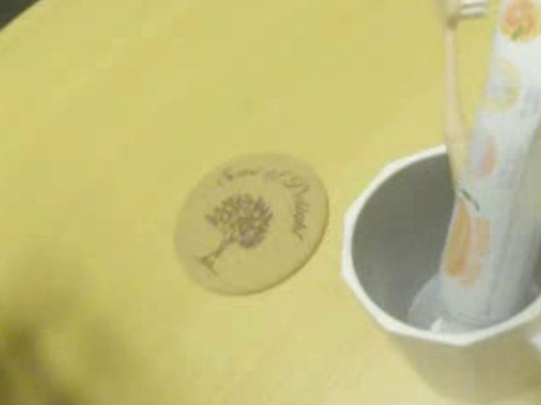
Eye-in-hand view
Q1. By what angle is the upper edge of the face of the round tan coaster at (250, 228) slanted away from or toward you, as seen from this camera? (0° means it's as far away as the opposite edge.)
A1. 37 deg away

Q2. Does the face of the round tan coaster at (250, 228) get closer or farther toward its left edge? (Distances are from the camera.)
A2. farther

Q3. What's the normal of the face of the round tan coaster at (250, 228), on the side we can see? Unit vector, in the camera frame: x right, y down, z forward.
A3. x=-0.34, y=-0.59, z=-0.73

